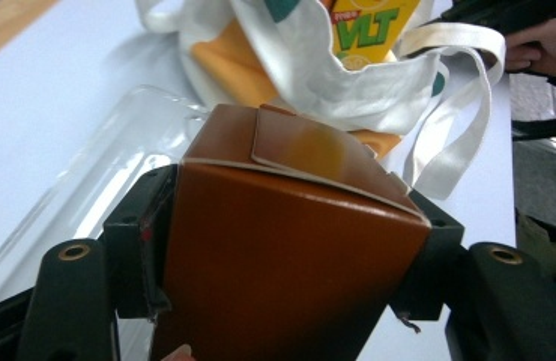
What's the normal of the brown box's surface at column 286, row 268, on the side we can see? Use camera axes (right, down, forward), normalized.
x=0.03, y=0.38, z=-0.92

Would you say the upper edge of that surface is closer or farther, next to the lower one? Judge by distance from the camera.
closer

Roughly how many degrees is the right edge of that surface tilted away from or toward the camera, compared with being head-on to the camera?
away by 3°

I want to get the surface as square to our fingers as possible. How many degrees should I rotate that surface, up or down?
turn it up by 4°

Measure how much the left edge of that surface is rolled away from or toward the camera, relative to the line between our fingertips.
away by 5°

